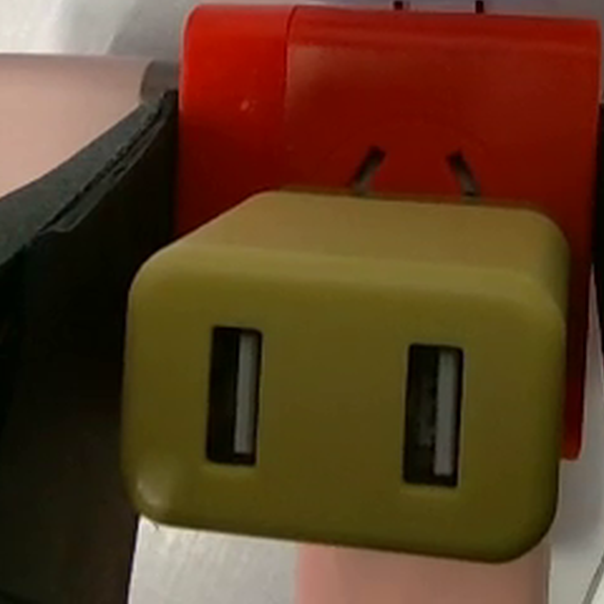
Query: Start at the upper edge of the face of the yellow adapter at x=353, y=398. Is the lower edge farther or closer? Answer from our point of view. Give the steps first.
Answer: Normal (right, down, forward): x=-0.22, y=0.28, z=-0.94
Result: farther
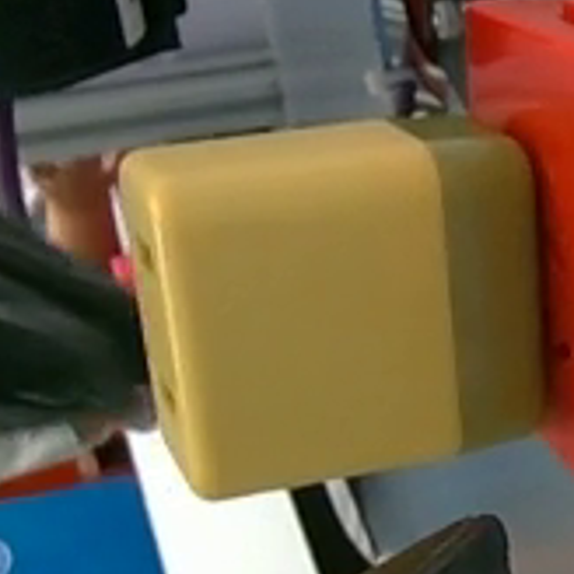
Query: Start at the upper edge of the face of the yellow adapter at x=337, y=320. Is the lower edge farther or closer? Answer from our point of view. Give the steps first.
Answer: Normal (right, down, forward): x=0.12, y=0.18, z=-0.98
Result: farther
